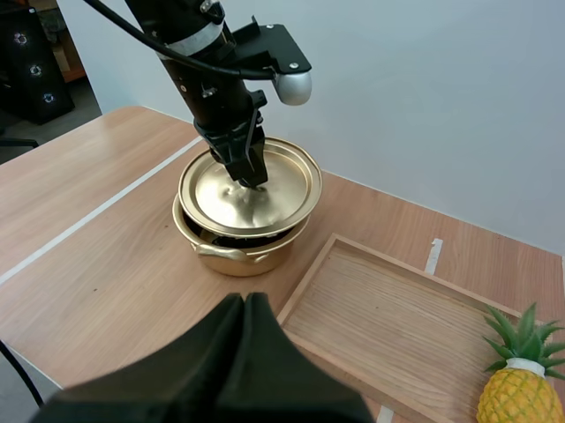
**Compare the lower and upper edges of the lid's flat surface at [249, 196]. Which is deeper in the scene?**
the upper edge

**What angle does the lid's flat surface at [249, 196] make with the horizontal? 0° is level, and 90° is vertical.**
6°

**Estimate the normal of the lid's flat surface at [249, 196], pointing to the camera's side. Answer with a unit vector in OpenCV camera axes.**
(0.02, -0.65, -0.76)

